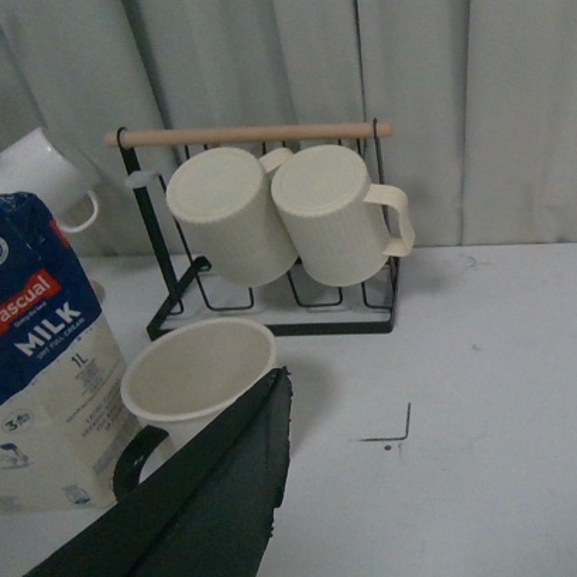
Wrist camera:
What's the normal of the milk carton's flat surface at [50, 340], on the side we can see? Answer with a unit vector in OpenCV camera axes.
x=0.86, y=0.15, z=-0.48
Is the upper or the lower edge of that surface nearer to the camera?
upper
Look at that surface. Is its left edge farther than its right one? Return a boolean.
false
